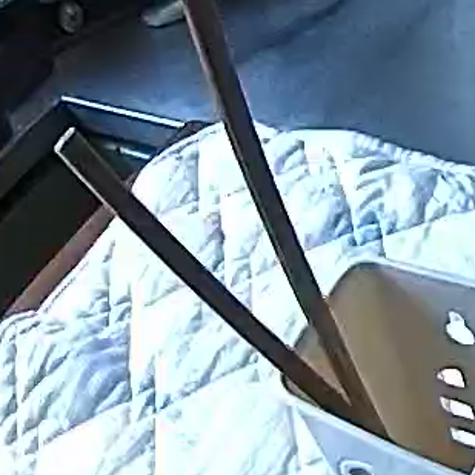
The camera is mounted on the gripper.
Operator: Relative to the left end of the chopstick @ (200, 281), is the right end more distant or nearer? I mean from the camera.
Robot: More distant.
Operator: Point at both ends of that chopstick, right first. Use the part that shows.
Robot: (349, 417) and (62, 137)
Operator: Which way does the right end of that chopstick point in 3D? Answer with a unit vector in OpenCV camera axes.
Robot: (0.67, 0.64, 0.38)
